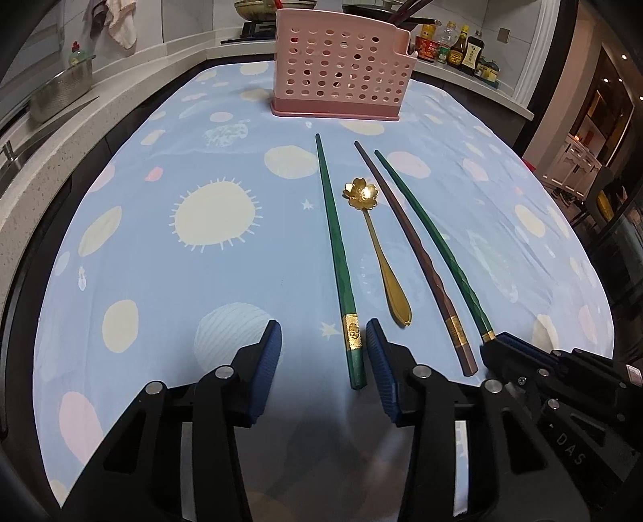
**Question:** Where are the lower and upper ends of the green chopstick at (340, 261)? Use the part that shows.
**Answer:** (359, 389) and (317, 134)

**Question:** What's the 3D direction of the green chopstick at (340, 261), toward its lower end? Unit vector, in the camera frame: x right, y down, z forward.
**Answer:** x=0.10, y=0.82, z=-0.56

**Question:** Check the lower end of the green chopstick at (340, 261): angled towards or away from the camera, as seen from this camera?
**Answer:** towards the camera

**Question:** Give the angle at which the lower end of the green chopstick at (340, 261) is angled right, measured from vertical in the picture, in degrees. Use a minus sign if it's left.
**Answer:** 10

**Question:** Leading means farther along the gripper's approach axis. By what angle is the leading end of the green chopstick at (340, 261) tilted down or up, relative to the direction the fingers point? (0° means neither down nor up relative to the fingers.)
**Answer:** up by 40°

